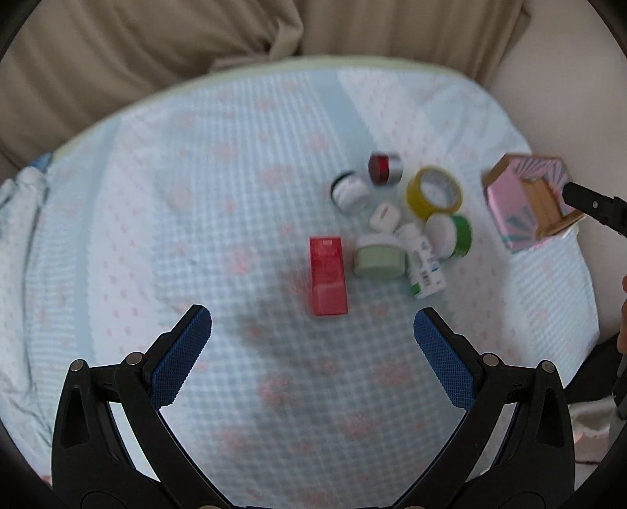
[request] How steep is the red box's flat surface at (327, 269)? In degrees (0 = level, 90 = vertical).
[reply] 5 degrees
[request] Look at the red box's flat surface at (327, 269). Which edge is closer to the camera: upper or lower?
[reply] The lower edge
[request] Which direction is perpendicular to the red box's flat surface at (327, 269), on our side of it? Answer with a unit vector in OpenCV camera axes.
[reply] x=-0.02, y=-0.29, z=-0.96
